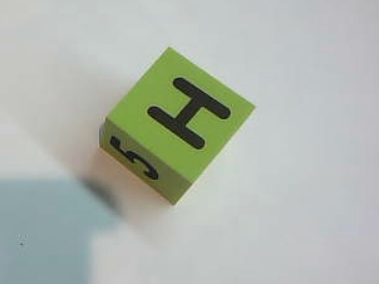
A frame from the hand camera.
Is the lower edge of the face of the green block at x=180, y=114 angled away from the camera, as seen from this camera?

no

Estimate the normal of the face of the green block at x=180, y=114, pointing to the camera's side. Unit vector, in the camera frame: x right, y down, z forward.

(0.21, -0.30, -0.93)

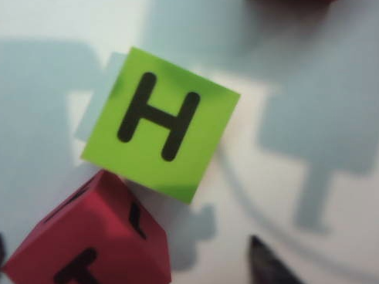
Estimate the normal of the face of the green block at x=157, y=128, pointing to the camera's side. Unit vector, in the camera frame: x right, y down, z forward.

(0.13, 0.14, -0.98)

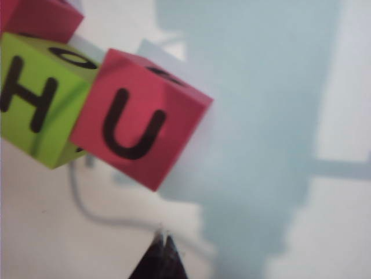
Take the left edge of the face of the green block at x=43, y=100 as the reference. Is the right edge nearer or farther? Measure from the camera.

nearer

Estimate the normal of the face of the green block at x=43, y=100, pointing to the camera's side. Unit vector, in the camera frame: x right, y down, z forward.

(-0.17, 0.21, -0.96)

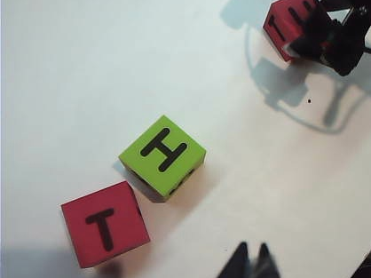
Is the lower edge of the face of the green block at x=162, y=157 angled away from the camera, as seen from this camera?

no

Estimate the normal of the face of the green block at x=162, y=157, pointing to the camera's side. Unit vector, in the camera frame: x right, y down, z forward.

(0.01, -0.25, -0.97)

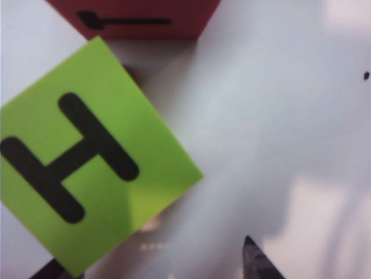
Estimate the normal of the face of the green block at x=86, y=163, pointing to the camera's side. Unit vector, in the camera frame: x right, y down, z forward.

(0.13, 0.16, -0.98)

